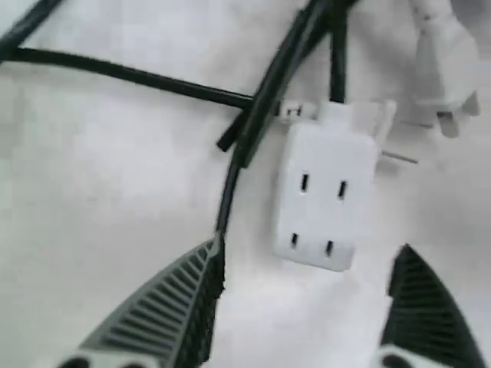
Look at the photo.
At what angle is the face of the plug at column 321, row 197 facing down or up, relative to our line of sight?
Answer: Down by 14°
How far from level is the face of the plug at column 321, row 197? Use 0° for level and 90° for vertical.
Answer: 10°
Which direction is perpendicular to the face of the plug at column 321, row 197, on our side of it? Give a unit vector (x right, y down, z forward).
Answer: x=-0.16, y=0.20, z=-0.97
